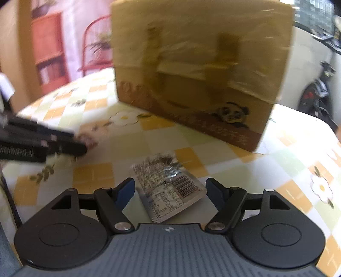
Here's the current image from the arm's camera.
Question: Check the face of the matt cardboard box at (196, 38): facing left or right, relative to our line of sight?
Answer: left

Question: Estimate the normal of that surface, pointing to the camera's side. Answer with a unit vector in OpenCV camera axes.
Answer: [-0.54, 0.51, -0.67]

